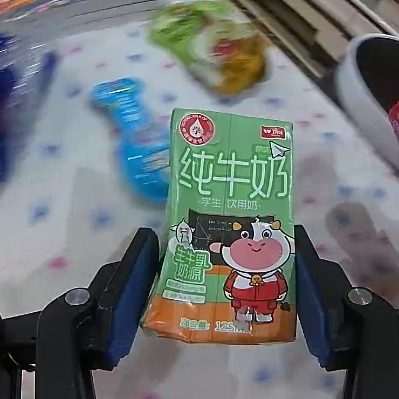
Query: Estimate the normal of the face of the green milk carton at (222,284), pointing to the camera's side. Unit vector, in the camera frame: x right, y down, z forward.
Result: (0.08, -0.43, -0.90)
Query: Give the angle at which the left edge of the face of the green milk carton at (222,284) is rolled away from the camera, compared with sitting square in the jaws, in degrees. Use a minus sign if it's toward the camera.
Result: -6
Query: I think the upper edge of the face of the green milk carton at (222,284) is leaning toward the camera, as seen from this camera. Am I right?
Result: No.
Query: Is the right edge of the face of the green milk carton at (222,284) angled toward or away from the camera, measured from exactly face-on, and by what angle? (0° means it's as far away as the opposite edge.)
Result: 8° away from the camera.
